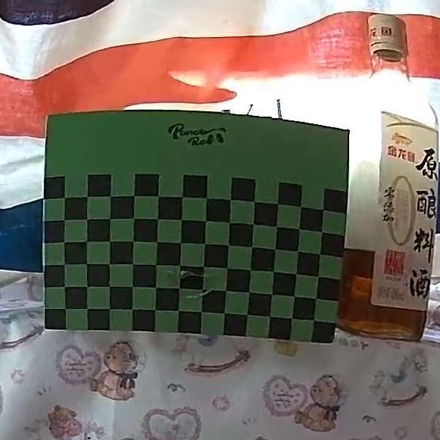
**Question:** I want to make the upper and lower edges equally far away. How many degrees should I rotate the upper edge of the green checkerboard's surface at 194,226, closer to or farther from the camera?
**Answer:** turn it closer to the camera by 1 deg

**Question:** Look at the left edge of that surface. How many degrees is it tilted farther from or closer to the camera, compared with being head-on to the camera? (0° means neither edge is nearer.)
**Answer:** closer to the camera by 1 deg

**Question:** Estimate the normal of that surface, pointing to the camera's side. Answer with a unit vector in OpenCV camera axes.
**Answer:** [0.06, -0.02, -1.00]

